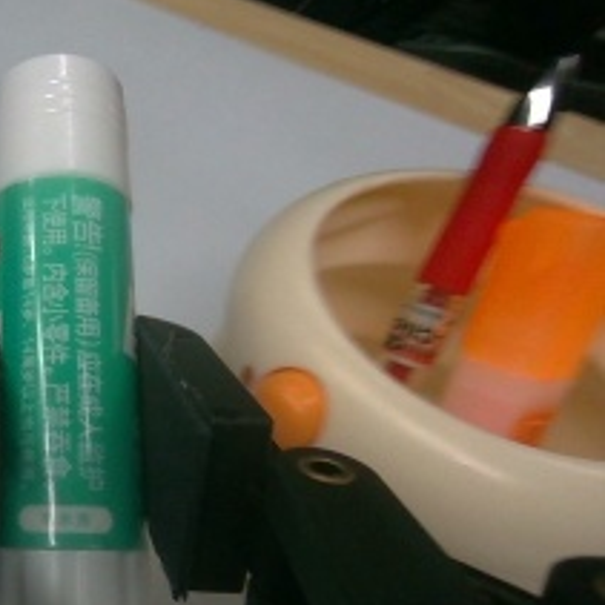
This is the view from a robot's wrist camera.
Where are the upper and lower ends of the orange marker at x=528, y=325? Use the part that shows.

x=565, y=209 and x=494, y=434

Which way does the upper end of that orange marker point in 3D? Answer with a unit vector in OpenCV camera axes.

[0.19, -0.98, -0.10]

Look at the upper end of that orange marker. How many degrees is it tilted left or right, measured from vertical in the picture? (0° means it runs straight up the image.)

18 degrees right.

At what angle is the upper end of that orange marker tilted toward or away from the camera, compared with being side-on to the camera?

5 degrees toward the camera.

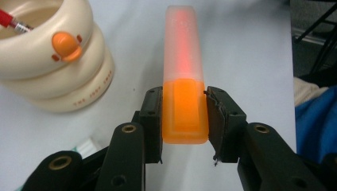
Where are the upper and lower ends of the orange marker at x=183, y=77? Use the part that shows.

x=180, y=5 and x=186, y=144

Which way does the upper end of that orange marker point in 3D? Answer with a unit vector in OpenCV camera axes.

[0.00, -0.89, 0.45]

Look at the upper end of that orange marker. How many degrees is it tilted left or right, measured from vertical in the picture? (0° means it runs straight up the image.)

2 degrees left.

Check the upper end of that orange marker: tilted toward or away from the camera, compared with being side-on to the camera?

Away from the camera.

